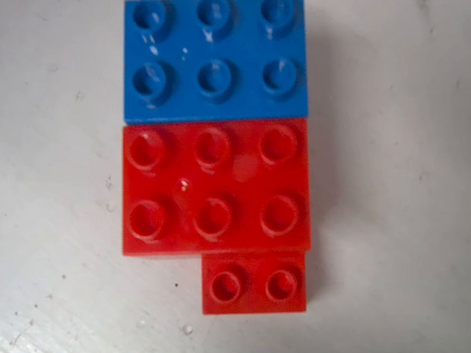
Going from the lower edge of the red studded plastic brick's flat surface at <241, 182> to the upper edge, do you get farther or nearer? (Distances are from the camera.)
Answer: farther
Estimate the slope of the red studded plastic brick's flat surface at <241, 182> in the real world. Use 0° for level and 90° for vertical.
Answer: 4 degrees
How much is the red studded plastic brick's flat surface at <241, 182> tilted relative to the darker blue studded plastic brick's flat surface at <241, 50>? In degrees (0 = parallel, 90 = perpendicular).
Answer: 2 degrees
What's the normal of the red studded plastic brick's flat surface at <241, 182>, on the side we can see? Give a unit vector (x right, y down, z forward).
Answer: (-0.12, -0.18, -0.98)
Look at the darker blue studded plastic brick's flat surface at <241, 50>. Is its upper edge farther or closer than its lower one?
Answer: farther
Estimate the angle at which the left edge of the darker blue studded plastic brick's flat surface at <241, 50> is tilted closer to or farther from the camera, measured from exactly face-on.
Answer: farther from the camera by 4 degrees
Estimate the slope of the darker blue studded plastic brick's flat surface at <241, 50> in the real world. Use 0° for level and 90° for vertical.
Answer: 3 degrees
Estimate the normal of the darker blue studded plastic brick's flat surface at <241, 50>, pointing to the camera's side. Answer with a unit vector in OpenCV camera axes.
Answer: (-0.09, -0.18, -0.98)
